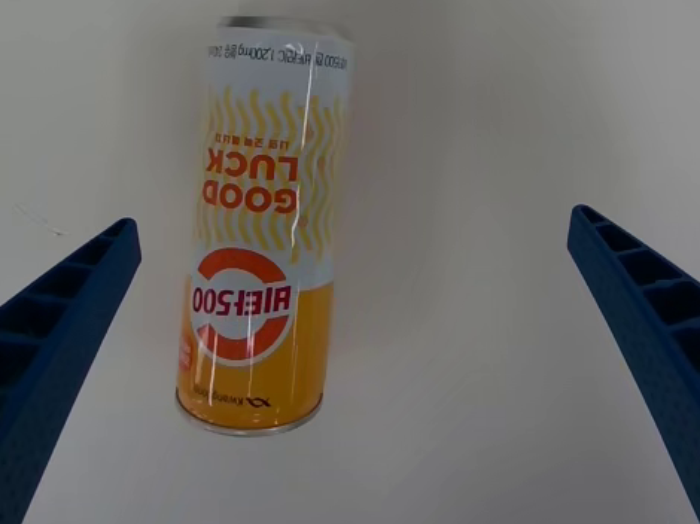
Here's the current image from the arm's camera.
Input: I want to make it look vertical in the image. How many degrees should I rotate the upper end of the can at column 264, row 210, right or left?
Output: turn it 5 degrees left
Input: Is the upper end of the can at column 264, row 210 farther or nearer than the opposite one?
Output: nearer
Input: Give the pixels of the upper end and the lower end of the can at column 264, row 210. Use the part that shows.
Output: column 281, row 19 and column 245, row 434
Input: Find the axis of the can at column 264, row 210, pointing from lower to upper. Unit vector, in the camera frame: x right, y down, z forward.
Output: (0.08, -0.96, -0.27)
